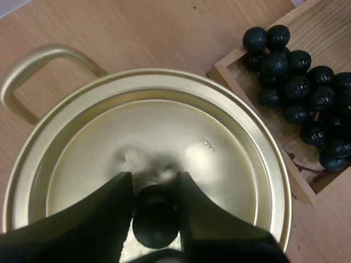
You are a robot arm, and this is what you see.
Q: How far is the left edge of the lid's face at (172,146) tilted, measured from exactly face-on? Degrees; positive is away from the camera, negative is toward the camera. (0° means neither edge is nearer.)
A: -3
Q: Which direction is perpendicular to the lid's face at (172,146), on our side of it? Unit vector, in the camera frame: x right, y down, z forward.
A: x=0.07, y=0.01, z=-1.00
